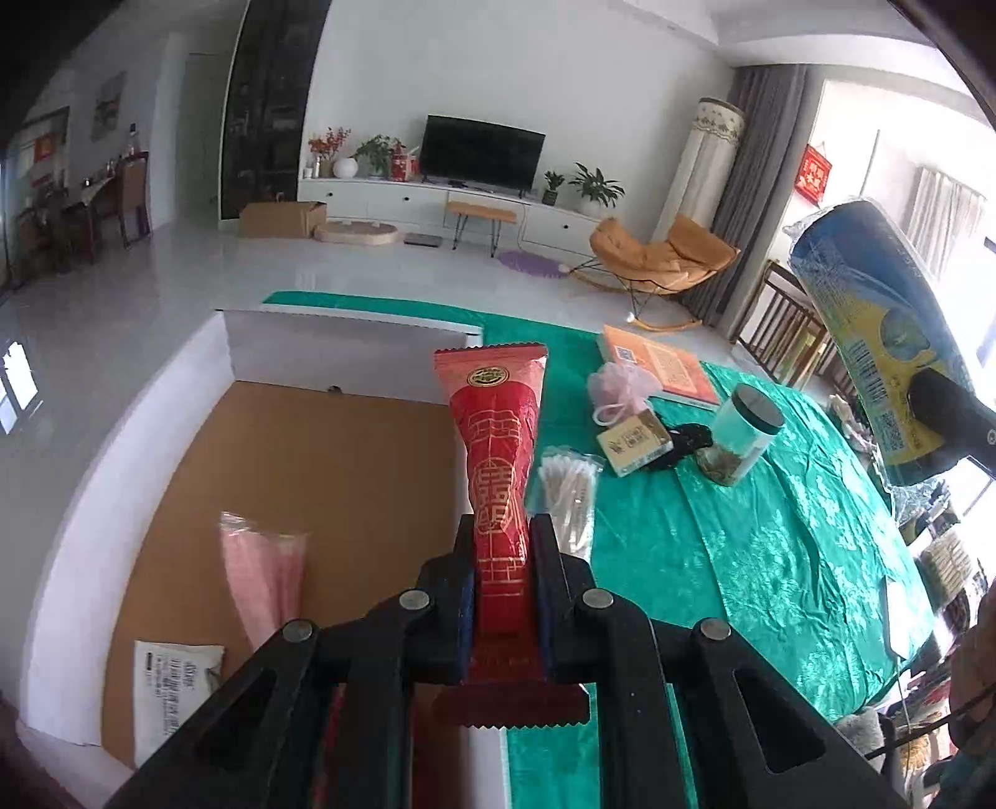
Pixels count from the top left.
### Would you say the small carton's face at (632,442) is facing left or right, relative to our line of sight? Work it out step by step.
Normal (right, down, forward): [-0.45, -0.55, -0.70]
Result: Left

